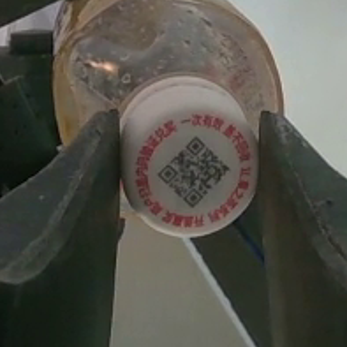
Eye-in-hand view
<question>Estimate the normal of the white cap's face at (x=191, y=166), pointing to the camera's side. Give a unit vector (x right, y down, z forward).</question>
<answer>(0.07, 0.33, -0.94)</answer>
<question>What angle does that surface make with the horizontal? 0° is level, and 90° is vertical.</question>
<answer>61 deg</answer>
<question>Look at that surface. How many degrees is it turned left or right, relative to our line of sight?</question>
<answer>6 deg right</answer>
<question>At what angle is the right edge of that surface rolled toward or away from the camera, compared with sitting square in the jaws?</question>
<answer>6 deg away from the camera</answer>
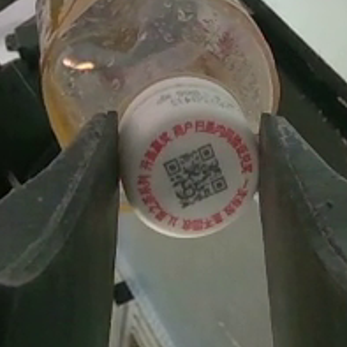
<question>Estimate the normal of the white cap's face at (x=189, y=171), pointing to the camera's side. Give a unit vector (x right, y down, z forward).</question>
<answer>(0.17, 0.45, -0.88)</answer>
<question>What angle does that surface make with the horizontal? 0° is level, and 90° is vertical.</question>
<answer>70 deg</answer>
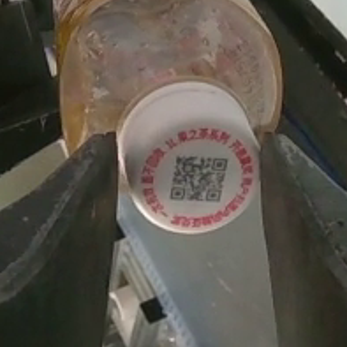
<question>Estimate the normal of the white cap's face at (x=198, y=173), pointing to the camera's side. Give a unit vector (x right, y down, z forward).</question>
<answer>(0.10, 0.53, -0.84)</answer>
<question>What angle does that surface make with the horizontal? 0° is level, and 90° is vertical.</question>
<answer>67 deg</answer>
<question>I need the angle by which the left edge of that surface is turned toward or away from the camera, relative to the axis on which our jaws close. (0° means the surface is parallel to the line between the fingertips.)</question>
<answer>8 deg toward the camera</answer>
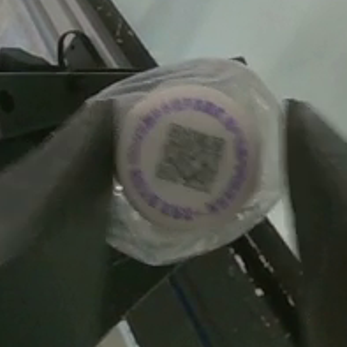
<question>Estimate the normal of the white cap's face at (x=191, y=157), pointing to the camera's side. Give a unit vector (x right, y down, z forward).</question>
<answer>(-0.19, 0.19, -0.96)</answer>
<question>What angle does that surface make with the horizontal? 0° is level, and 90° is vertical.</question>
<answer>42 deg</answer>
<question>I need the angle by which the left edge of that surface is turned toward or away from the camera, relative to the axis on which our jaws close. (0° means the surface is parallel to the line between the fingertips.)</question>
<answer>8 deg away from the camera</answer>
